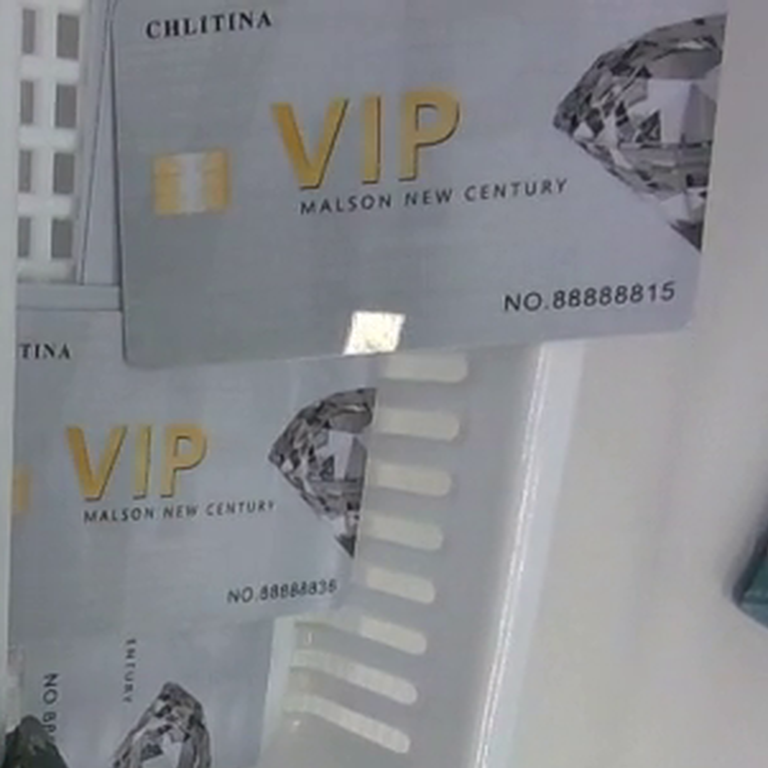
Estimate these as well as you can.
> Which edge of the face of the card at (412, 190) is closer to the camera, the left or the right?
Left.
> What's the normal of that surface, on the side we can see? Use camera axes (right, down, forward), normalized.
x=0.27, y=0.04, z=-0.96
